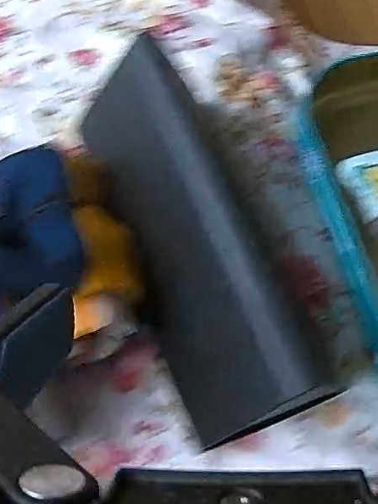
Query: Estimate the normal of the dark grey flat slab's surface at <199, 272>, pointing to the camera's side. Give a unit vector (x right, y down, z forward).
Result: [-0.77, 0.06, -0.64]
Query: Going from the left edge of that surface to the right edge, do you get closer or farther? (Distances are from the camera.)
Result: closer
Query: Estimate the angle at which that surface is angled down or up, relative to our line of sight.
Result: 7 degrees down
